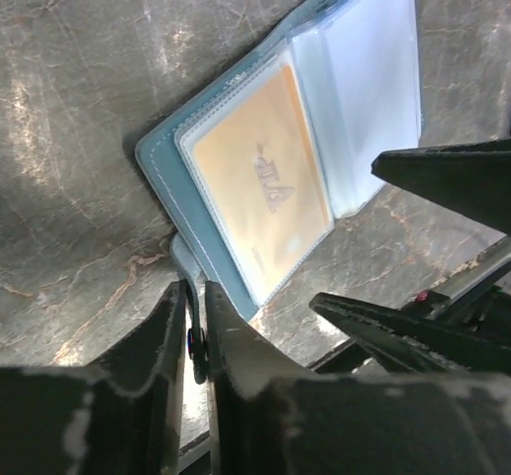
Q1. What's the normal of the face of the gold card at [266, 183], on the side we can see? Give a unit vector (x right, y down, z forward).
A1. [0.69, 0.32, -0.64]

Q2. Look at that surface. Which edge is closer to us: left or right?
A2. the left edge

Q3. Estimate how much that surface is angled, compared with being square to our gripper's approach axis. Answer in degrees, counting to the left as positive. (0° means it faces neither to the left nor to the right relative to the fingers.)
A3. -40

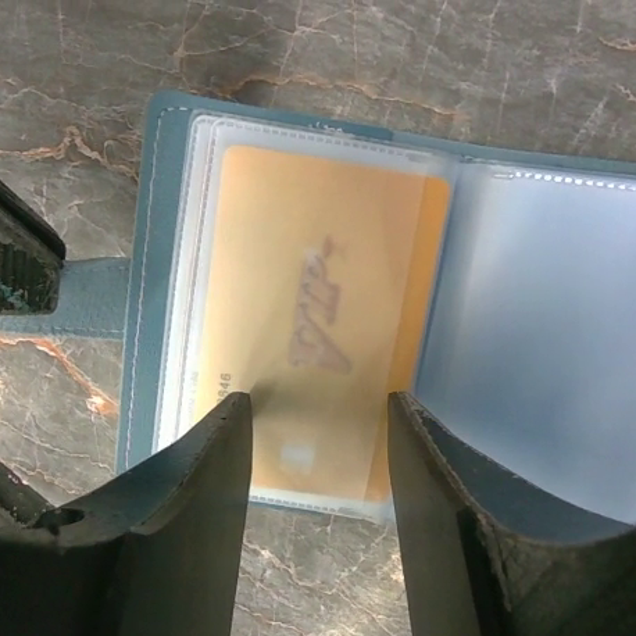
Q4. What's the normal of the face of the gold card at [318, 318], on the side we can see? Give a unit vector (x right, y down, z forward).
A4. [-0.06, 0.19, -0.98]

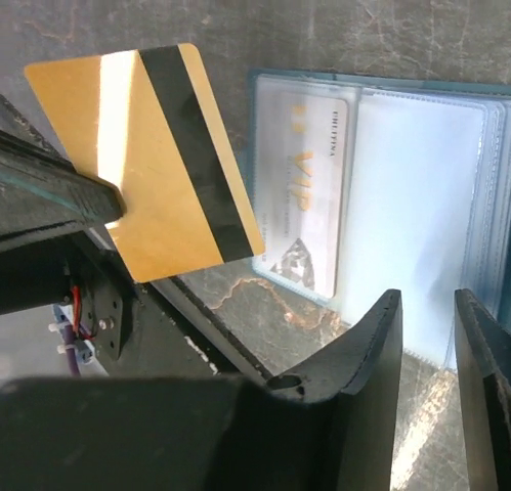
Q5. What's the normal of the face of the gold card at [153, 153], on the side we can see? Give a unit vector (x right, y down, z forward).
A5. [-0.15, 0.42, -0.90]

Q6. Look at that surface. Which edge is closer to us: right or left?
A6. the right edge

